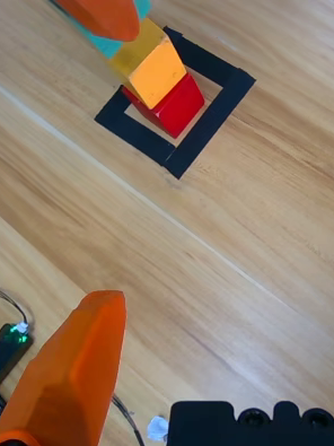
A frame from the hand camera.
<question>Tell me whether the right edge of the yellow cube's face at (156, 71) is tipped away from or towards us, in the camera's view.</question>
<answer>Away</answer>
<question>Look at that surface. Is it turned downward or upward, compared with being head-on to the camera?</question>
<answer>Down</answer>
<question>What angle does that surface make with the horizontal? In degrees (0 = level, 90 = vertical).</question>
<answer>88°</answer>
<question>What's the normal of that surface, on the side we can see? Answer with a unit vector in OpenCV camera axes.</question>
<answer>(0.61, 0.63, -0.48)</answer>
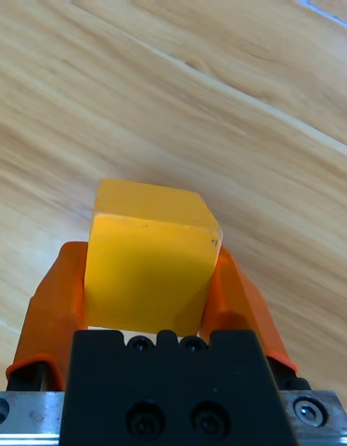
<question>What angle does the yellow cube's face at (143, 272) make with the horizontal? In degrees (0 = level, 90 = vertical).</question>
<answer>15°</answer>
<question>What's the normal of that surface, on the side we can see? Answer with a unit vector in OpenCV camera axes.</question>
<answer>(0.12, 0.32, -0.94)</answer>
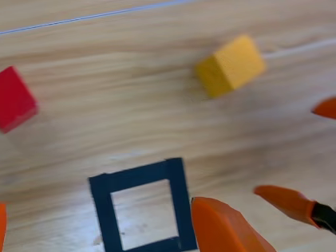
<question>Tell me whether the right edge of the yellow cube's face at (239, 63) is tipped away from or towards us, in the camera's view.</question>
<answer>Away</answer>
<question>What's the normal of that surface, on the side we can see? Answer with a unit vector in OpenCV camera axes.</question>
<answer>(0.38, -0.12, -0.92)</answer>
